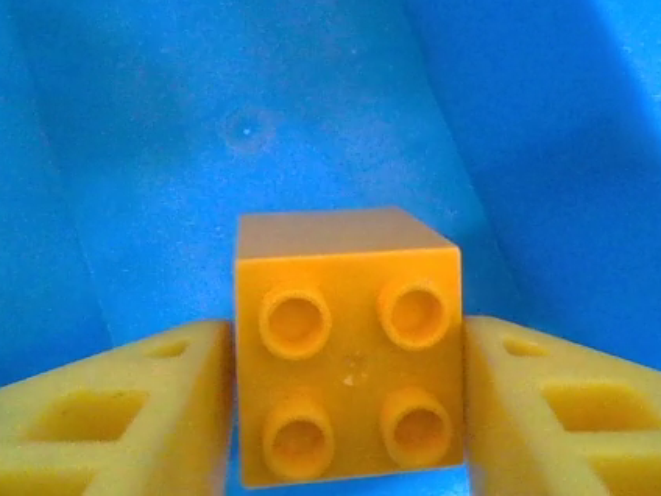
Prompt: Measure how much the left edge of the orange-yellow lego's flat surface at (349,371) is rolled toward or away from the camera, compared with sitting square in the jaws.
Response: 6 degrees toward.

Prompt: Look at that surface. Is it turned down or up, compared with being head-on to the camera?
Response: Down.

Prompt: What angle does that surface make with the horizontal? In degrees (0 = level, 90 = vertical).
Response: 11 degrees.

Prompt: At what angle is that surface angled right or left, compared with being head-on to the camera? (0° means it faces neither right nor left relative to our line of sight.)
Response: 7 degrees right.

